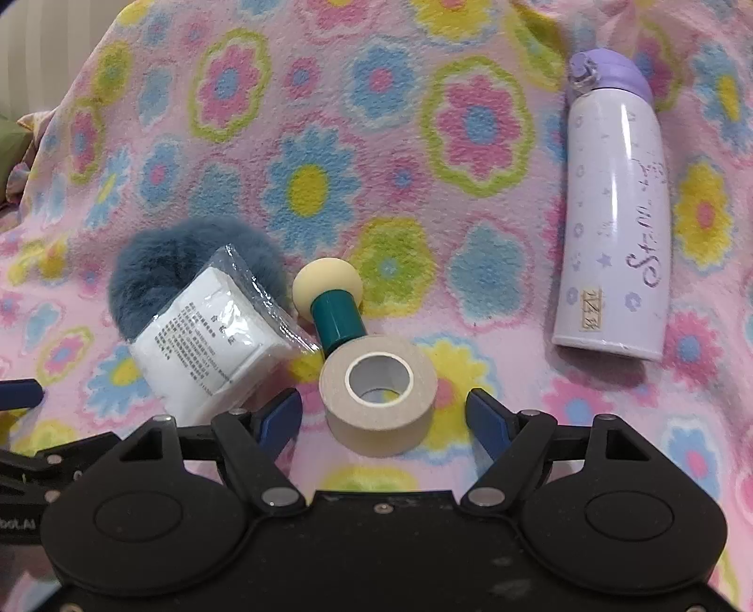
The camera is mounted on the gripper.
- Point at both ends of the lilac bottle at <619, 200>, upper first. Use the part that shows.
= <599, 49> and <610, 354>
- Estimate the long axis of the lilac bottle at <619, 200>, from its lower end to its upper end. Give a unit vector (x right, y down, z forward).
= (0.19, -0.98, 0.06)
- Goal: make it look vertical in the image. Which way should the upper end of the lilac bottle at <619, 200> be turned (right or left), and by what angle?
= turn it right by 2°
